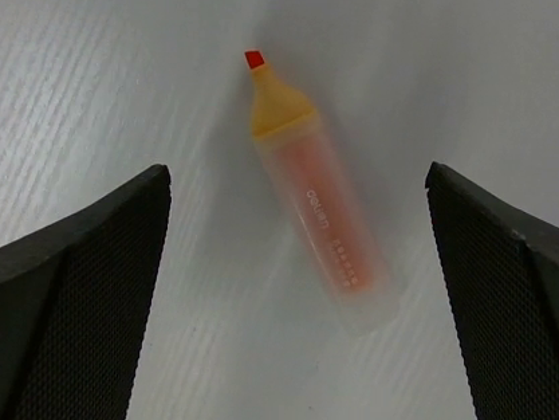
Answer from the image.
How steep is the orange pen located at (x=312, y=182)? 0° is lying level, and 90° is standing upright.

5°

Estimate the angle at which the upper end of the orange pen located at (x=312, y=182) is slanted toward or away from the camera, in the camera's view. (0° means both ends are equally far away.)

toward the camera by 22°

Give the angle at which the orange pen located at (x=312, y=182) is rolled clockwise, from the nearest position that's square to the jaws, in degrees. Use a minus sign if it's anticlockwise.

-28

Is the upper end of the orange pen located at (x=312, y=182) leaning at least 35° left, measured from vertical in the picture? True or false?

false

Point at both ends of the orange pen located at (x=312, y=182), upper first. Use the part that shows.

(x=250, y=50) and (x=379, y=323)

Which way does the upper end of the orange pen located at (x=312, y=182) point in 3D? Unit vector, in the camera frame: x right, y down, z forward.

[-0.42, -0.83, -0.37]

